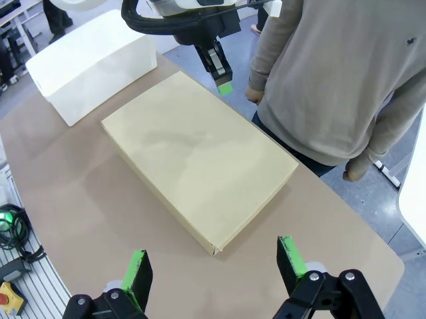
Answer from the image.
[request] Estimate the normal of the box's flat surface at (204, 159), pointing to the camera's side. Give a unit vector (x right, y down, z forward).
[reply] (0.03, -0.47, -0.88)
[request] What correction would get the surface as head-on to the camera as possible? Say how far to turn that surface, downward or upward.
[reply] turn it 28° downward
